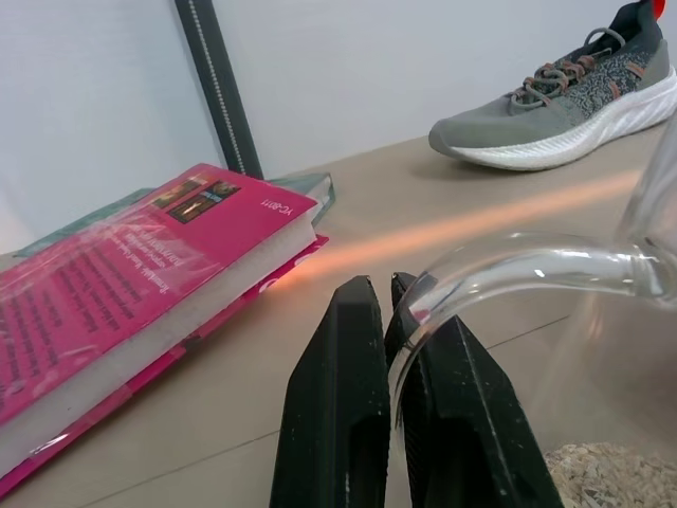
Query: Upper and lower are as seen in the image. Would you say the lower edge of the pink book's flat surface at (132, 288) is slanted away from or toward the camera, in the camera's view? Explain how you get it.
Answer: Normal (right, down, forward): [-0.26, -0.78, -0.57]
Result: toward
